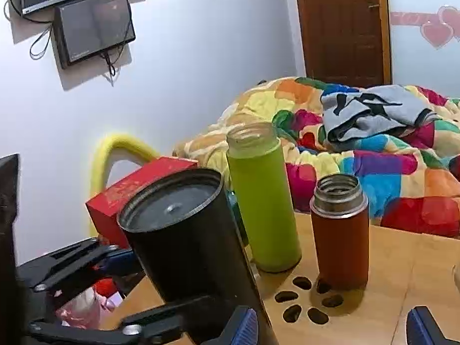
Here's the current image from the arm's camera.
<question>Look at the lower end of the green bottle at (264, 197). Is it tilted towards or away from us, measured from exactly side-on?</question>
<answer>Away.</answer>
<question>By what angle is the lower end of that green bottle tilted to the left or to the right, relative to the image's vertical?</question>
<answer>11° right.</answer>
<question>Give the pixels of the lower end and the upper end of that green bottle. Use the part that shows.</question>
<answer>(280, 273) and (250, 121)</answer>
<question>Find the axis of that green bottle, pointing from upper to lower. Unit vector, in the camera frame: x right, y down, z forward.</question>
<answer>(0.22, 0.90, 0.37)</answer>
